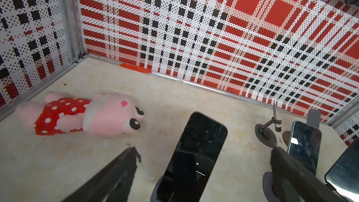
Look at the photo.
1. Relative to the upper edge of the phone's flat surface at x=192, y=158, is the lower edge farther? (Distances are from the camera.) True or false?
true
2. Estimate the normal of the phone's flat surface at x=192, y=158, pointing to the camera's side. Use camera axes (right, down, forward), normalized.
(-0.12, 0.07, -0.99)
